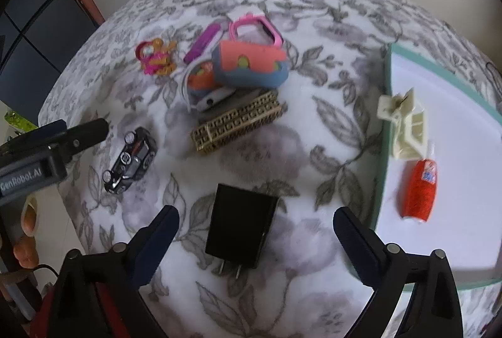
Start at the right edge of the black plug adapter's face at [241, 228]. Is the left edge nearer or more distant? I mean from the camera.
more distant

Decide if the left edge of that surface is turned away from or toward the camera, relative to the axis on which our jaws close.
away from the camera

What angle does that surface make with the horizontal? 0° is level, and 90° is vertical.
5°

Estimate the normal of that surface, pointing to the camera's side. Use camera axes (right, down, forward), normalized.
(-0.21, -0.18, -0.96)

